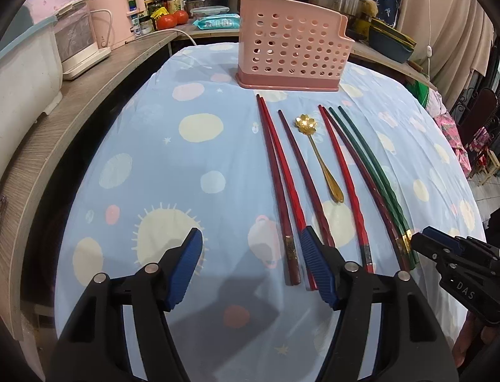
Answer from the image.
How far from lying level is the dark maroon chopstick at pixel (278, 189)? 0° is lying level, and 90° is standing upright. 0°.
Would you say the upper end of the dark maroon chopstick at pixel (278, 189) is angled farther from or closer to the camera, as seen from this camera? Farther.
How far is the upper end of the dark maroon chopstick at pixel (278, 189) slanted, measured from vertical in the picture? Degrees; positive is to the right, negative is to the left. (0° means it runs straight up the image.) -12
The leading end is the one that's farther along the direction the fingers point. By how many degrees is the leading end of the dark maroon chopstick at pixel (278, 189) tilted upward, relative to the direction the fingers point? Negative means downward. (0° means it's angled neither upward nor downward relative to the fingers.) 41
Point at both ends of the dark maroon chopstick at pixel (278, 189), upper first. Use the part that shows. (257, 94) and (296, 284)
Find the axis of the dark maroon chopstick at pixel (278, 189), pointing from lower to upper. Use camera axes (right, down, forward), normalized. (-0.10, -0.87, 0.49)
